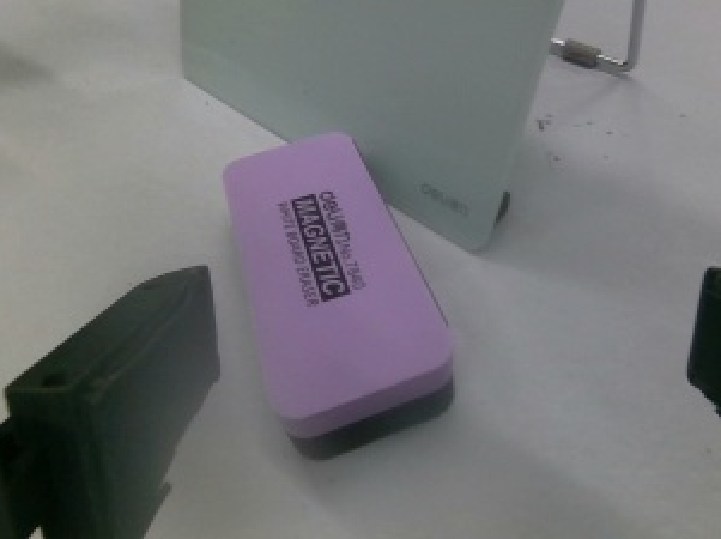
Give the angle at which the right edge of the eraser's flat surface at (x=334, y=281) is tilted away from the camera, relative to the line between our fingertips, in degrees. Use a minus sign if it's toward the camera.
-6
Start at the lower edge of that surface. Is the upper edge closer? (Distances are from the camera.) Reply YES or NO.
NO
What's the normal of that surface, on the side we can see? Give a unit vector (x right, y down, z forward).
x=-0.15, y=-0.61, z=-0.78
